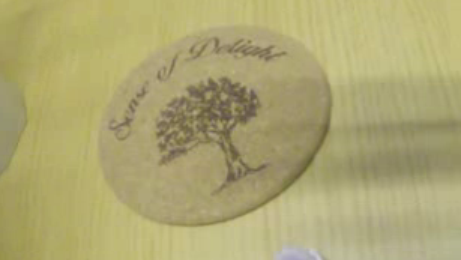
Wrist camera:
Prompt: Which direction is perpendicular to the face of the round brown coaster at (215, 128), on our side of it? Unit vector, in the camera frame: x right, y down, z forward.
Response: (-0.29, -0.51, -0.81)

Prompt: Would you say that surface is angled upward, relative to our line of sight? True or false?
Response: true

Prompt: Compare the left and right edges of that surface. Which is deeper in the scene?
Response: left

